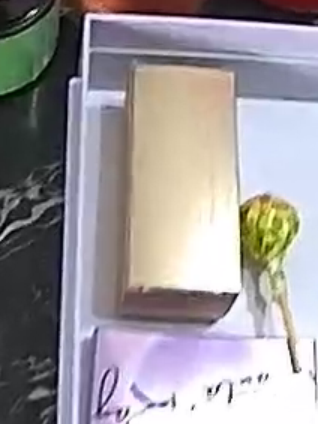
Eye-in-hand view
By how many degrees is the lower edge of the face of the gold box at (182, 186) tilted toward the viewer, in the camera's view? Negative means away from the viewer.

25

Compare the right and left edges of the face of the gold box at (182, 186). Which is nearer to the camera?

Left

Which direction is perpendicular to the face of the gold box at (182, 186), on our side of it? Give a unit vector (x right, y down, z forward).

x=0.17, y=-0.39, z=-0.91

